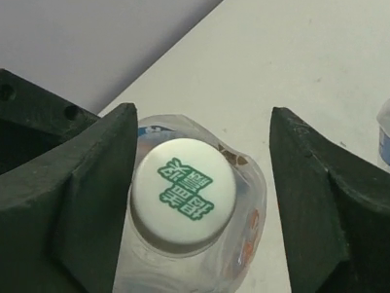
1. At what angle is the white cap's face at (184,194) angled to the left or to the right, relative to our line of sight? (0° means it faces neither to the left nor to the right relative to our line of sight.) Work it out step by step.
Normal (right, down, forward): (0.06, -0.29, -0.96)
Result: Right by 2°
